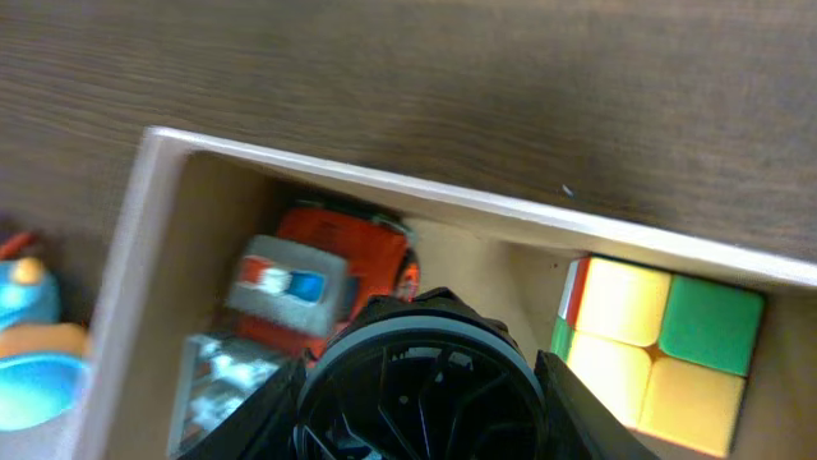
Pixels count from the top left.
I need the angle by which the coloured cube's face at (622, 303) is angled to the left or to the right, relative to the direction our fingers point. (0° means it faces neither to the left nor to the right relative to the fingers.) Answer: left by 18°
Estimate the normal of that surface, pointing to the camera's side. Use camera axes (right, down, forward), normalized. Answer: x=-0.27, y=-0.10, z=-0.96
